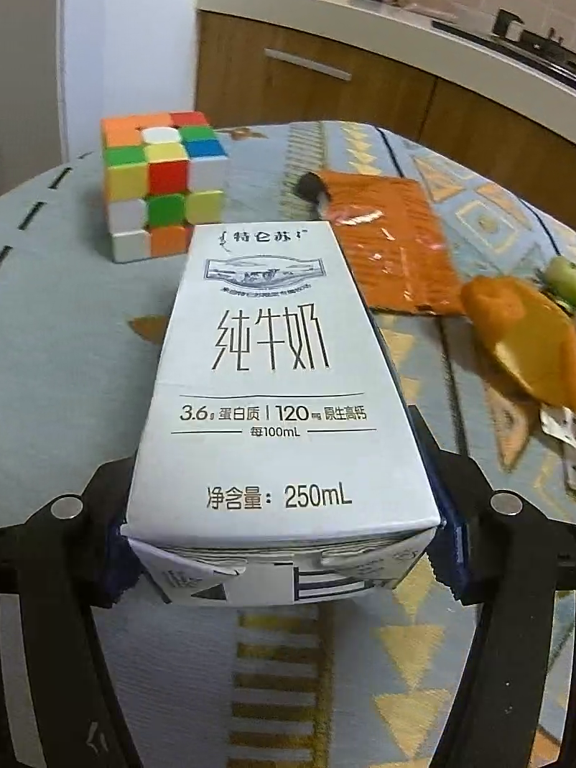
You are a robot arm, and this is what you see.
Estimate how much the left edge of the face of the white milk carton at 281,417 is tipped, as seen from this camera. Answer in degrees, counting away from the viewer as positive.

0

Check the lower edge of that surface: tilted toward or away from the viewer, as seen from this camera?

toward

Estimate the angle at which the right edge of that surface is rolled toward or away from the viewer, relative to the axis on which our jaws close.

0 deg

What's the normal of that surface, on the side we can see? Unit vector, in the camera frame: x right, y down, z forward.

x=0.01, y=-0.69, z=-0.72

